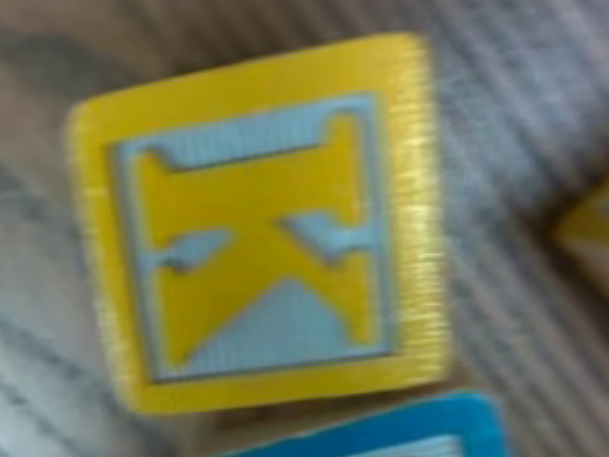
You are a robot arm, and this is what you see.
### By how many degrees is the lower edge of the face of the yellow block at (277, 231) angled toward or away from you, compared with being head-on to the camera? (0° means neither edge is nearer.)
Away from me by 6°.

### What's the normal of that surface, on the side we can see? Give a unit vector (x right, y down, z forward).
x=0.10, y=0.10, z=-0.99

